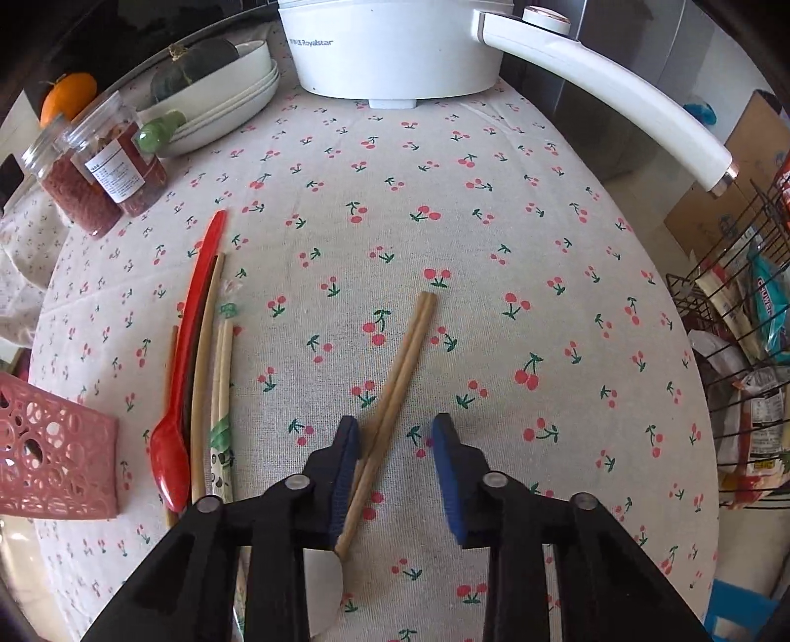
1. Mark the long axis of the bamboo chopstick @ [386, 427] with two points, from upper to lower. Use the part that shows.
[433, 293] and [337, 559]
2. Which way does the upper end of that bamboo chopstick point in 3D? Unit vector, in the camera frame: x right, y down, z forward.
[0.33, -0.86, 0.40]
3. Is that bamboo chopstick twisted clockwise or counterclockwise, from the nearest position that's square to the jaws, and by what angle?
clockwise by 23 deg
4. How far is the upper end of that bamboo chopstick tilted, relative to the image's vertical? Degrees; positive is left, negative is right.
-20
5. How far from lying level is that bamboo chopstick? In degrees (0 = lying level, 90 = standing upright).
2 deg
